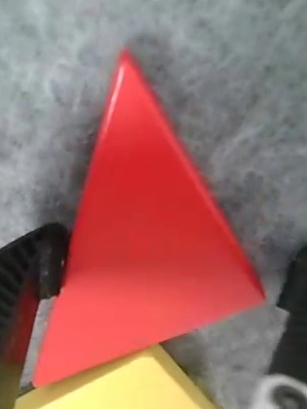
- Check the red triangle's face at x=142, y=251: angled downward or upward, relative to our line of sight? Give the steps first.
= Normal (right, down, forward): [0.04, 0.54, -0.84]
Result: Downward.
